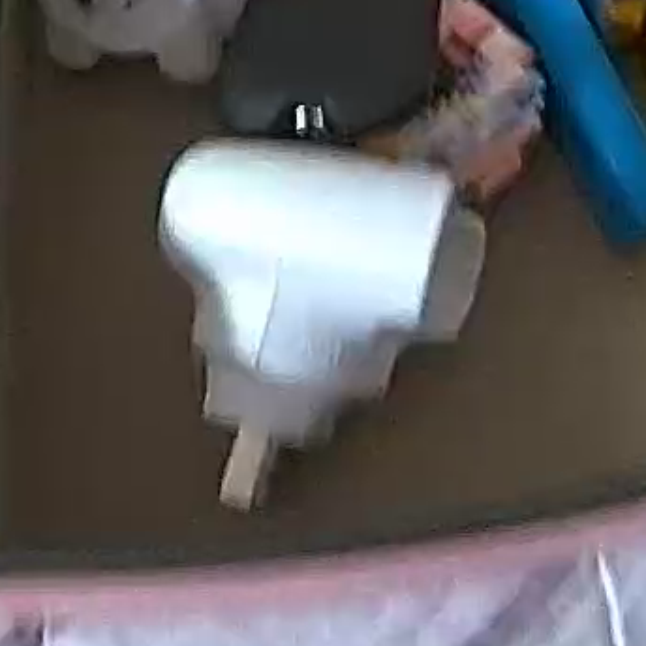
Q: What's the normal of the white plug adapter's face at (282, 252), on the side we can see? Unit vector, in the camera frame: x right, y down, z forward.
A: [-0.43, 0.12, -0.89]
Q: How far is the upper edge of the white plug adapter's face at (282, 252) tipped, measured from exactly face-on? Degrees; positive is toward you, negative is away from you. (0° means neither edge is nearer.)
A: 4
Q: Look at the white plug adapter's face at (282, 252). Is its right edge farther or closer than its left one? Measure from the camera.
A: Closer.
